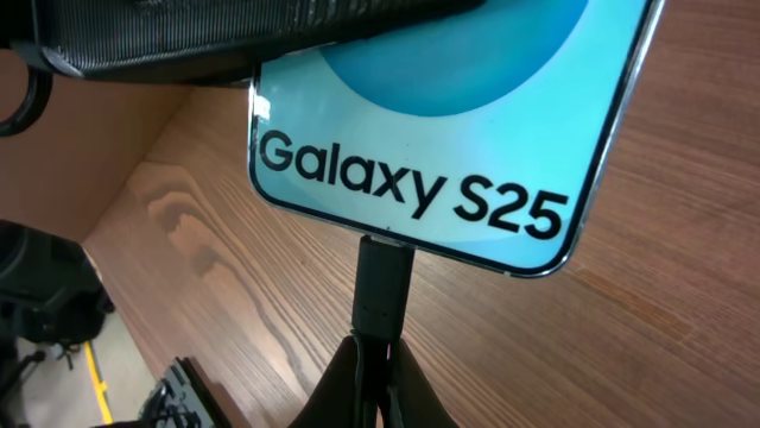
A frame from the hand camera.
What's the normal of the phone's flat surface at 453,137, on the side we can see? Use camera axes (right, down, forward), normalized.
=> [-0.31, 0.22, -0.93]
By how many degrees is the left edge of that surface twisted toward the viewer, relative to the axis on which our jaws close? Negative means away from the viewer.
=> -18
